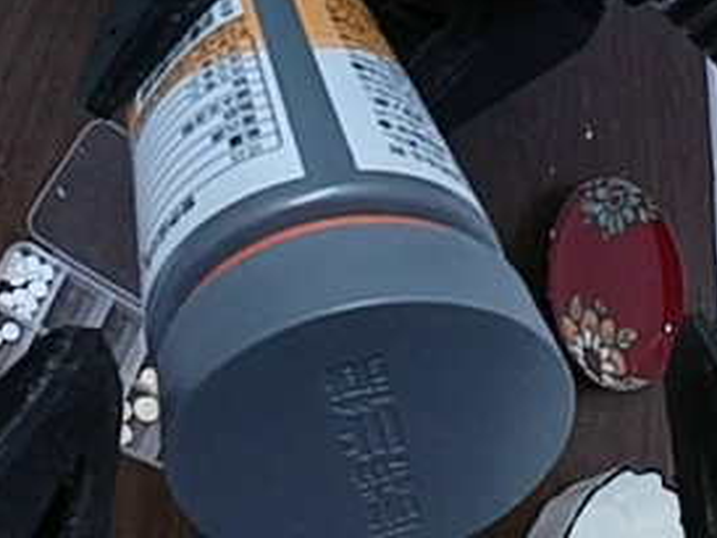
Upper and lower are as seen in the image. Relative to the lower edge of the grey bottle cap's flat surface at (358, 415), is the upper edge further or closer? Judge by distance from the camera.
Closer
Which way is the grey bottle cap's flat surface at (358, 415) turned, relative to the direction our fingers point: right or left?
Right
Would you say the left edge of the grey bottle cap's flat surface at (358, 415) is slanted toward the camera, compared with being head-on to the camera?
Yes
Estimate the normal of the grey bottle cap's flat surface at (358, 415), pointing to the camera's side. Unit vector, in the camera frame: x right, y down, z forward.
[0.20, 0.55, -0.81]
